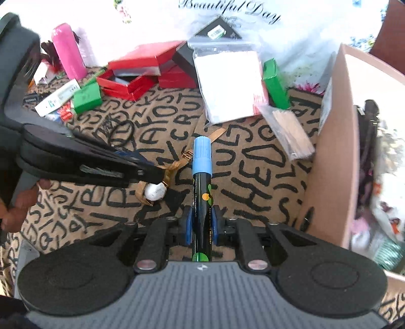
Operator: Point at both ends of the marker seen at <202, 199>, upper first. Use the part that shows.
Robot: <203, 136> and <202, 261>
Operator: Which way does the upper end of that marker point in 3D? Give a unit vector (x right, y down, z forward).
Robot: (0.01, -0.84, 0.55)
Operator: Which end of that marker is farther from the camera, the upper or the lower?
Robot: upper
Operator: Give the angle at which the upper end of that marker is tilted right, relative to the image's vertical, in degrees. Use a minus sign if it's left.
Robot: 1
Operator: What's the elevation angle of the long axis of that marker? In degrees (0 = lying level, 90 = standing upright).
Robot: 3°
